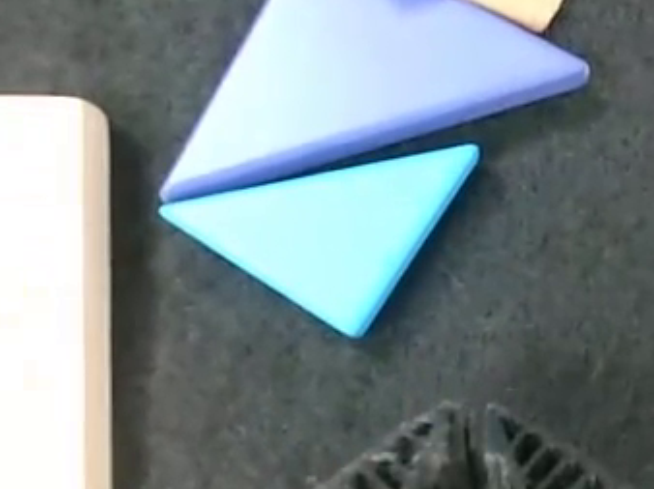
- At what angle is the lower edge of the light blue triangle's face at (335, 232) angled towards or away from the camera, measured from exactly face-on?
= Towards the camera by 8 degrees
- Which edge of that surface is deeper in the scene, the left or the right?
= The left edge
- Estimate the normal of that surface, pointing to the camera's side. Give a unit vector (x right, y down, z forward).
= (-0.17, -0.13, -0.98)
